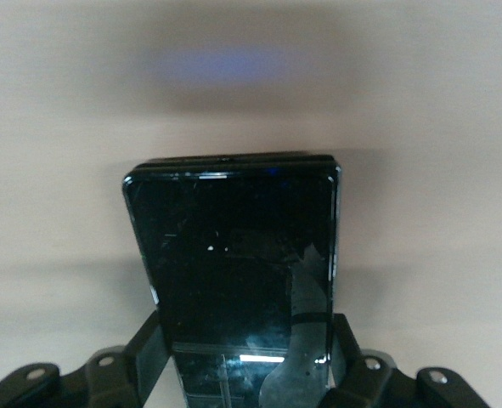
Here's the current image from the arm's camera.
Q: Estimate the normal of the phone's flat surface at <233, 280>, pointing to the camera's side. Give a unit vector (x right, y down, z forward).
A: x=-0.12, y=0.41, z=-0.91
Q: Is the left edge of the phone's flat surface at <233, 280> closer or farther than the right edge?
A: farther
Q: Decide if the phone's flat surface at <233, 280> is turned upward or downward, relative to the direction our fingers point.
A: down
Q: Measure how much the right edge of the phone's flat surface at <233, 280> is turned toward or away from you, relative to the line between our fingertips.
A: 4° toward
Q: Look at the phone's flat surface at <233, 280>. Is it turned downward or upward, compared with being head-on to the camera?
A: down
